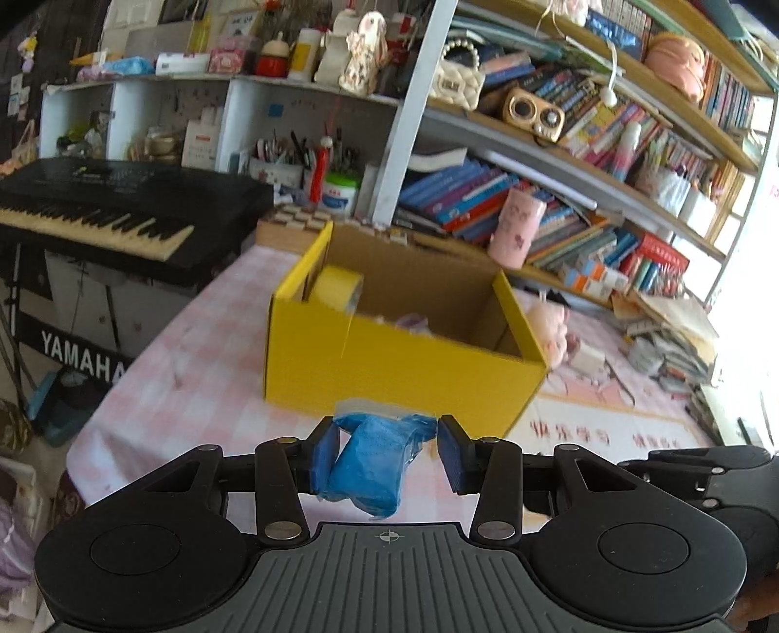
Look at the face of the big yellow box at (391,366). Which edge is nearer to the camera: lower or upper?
the upper edge
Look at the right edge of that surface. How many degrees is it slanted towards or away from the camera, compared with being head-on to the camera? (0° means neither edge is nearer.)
towards the camera by 5°
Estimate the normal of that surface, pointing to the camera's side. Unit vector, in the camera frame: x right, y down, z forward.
[-0.07, 0.50, -0.86]
